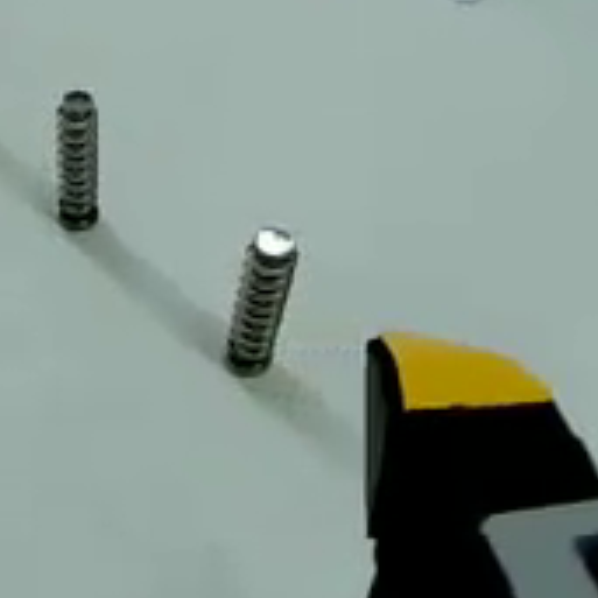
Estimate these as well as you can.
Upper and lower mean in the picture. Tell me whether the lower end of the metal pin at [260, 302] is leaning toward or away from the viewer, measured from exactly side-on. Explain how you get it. Ends: lower [242, 375]; upper [277, 229]
Axis, upper to lower (right, down, forward): [-0.17, 0.65, 0.74]
Result: away
